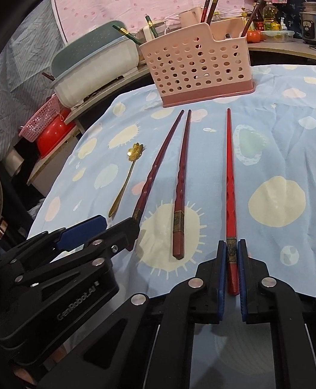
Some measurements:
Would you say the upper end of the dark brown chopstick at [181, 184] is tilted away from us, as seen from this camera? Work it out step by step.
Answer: Ends: upper [190, 110]; lower [178, 259]
Axis, lower to upper (right, down, forward): (0.13, -0.76, 0.64)
Result: yes
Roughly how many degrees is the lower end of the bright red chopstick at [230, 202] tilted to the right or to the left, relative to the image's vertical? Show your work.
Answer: Ends: lower [233, 295]; upper [228, 108]
Result: right by 1°
